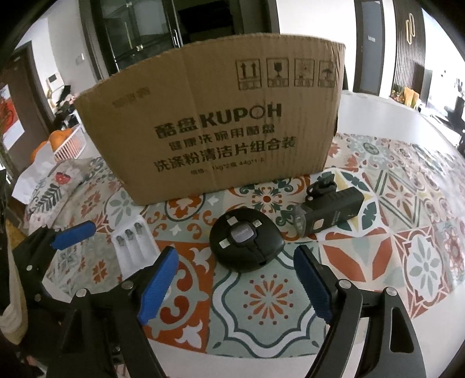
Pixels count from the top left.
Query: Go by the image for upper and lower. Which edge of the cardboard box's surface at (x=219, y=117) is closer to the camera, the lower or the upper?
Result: The upper edge
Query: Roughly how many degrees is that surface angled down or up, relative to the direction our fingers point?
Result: 37 degrees down
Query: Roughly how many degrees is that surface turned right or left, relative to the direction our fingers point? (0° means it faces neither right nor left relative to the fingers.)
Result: 9 degrees right
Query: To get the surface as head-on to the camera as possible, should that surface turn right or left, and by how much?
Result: Turn it 4 degrees left
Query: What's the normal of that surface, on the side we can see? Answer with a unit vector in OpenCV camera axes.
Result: [0.12, 0.74, -0.66]
